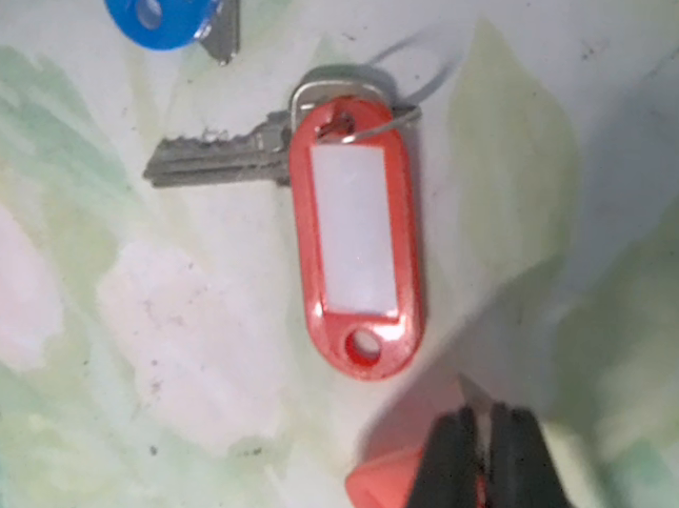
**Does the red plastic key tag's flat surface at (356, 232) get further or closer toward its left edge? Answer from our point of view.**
further

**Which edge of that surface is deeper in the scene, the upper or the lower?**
the lower edge

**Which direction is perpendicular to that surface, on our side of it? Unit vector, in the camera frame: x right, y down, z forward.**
(-0.41, 0.41, -0.82)

